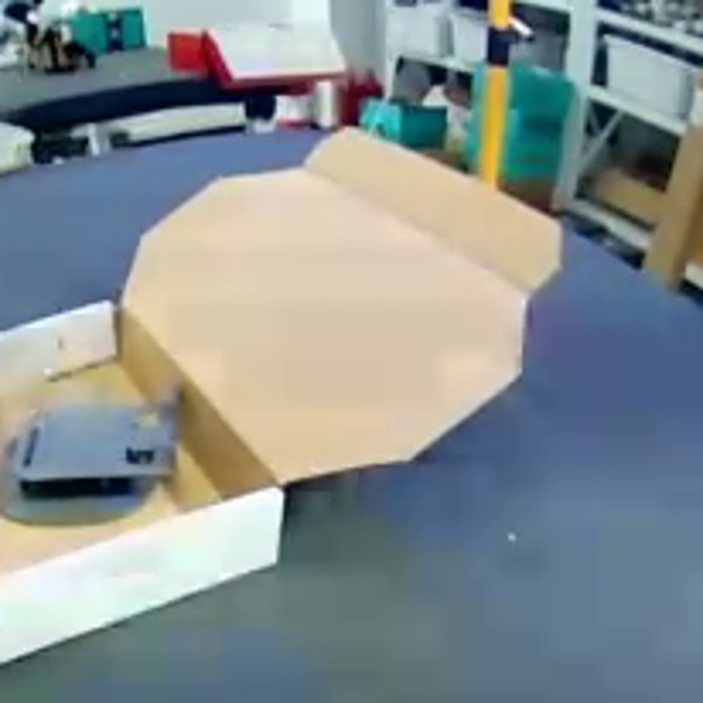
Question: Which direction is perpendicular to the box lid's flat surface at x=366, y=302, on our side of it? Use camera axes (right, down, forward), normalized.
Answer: (-0.05, -0.76, -0.65)

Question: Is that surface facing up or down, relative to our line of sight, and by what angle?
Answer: Up by 53 degrees.

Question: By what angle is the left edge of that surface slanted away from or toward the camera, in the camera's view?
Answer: Away by 3 degrees.

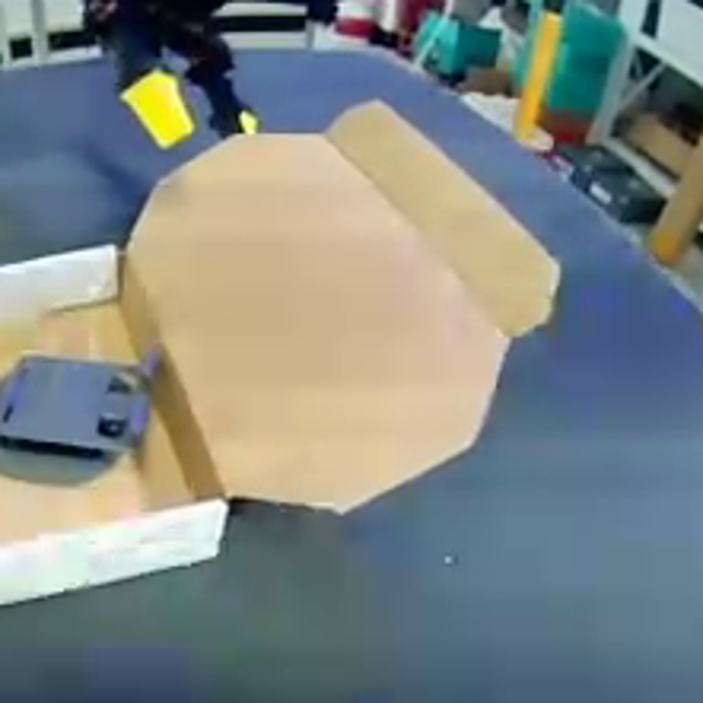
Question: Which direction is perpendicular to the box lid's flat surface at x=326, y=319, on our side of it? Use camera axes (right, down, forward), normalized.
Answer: (-0.22, -0.53, -0.82)

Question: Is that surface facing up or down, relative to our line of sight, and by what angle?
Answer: Up by 36 degrees.

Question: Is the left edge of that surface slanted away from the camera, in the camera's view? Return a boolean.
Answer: True

